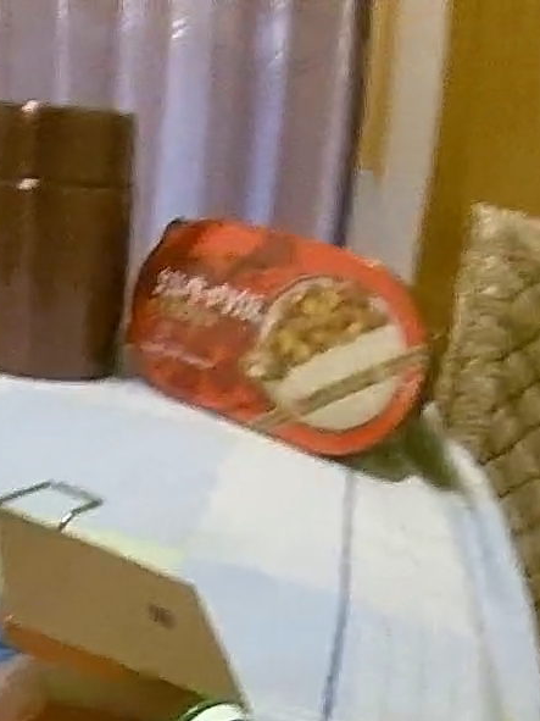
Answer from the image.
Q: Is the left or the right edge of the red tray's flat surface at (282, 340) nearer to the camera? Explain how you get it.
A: Normal (right, down, forward): [-0.42, -0.15, -0.89]
Result: right
